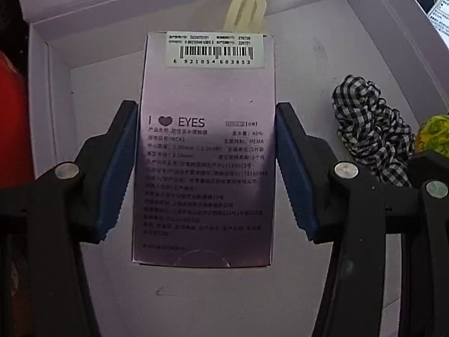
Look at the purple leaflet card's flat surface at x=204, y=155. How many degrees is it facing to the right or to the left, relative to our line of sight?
1° right
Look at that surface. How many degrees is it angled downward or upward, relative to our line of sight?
0°
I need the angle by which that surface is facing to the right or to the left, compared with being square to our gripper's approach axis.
1° left
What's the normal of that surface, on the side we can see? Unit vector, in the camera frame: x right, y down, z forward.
x=0.07, y=0.04, z=-1.00
